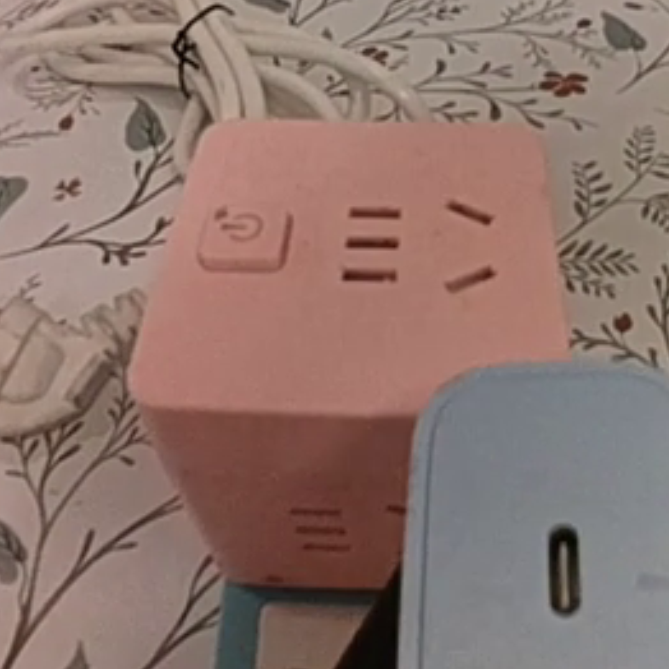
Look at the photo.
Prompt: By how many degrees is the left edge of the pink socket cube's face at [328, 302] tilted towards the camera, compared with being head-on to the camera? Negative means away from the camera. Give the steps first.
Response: Normal (right, down, forward): x=-0.09, y=-0.61, z=-0.78
Result: -7

